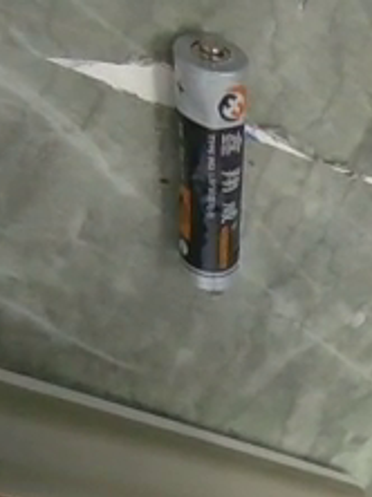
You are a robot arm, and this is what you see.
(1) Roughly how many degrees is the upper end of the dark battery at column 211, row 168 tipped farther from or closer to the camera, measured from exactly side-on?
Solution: 35° closer.
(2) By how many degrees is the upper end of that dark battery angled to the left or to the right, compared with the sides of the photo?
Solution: 0°.
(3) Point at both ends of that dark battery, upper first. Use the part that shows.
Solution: column 212, row 35 and column 211, row 291
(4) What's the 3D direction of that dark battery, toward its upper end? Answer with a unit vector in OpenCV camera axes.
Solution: (0.03, -0.78, -0.63)
